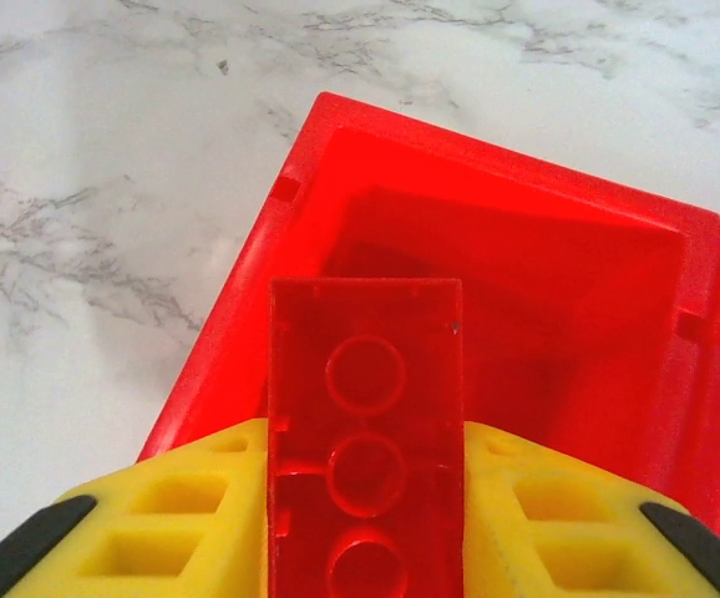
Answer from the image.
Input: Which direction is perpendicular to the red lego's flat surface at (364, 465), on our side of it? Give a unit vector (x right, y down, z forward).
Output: [0.06, -0.09, -0.99]
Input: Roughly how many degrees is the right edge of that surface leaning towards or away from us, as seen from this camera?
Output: away from us by 4 degrees
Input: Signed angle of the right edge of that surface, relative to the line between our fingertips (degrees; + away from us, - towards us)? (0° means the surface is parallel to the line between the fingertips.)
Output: 4
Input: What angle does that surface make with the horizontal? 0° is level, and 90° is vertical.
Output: 13 degrees
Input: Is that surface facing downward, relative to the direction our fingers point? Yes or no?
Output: no
